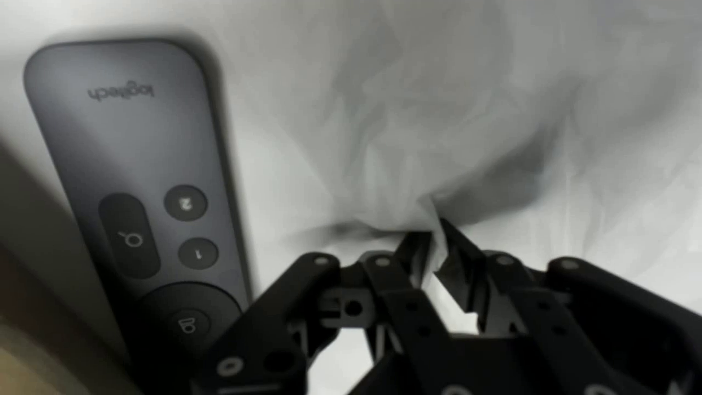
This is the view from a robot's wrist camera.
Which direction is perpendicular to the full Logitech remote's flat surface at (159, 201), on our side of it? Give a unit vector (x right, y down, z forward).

x=0.23, y=0.41, z=-0.88

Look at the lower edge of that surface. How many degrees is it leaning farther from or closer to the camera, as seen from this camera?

25 degrees farther

